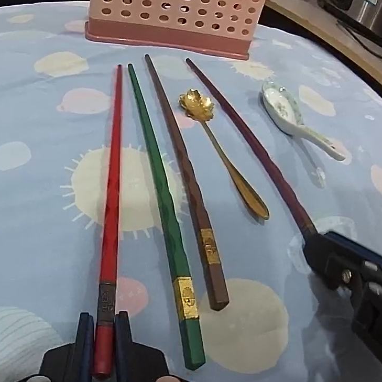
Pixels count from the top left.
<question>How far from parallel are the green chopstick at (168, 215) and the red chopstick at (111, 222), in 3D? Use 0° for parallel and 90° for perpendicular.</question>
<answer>7°</answer>
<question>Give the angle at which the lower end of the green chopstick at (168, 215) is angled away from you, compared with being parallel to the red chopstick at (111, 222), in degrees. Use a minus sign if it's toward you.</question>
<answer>2</answer>
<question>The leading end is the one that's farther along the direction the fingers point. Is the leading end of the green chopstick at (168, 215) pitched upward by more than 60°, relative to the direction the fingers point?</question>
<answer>no</answer>
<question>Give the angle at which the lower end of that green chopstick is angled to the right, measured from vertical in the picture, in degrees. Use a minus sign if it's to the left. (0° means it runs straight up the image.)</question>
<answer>12</answer>
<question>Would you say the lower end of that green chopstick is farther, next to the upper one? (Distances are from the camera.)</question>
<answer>no</answer>
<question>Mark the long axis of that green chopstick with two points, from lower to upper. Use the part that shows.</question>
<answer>(196, 369) and (129, 64)</answer>
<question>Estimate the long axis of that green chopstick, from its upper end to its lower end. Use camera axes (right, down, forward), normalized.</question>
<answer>[0.22, 0.74, -0.63]</answer>
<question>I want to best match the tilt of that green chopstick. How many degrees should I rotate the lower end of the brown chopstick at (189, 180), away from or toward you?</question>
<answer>0°</answer>
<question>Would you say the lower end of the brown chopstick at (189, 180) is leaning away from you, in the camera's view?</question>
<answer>no</answer>
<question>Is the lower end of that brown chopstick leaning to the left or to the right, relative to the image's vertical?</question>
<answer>right</answer>
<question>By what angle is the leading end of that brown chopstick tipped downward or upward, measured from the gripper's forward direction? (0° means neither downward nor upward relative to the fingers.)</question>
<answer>41° up</answer>
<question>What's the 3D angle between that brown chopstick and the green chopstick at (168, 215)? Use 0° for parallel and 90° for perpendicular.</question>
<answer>1°</answer>
